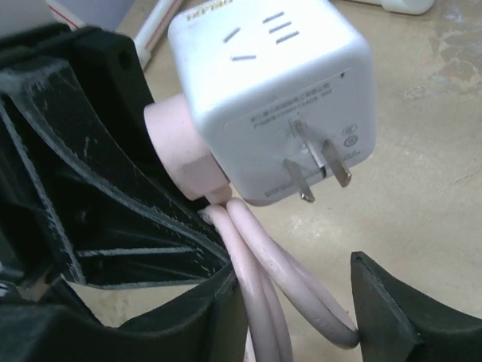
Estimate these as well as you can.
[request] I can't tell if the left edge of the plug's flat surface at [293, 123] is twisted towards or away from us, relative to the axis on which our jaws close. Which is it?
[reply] Towards.
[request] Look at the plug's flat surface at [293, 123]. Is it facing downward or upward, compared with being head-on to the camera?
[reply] Down.
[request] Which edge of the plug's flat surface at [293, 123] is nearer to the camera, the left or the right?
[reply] Left.
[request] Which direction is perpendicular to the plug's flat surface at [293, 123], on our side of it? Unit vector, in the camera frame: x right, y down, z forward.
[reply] x=0.18, y=0.61, z=-0.77
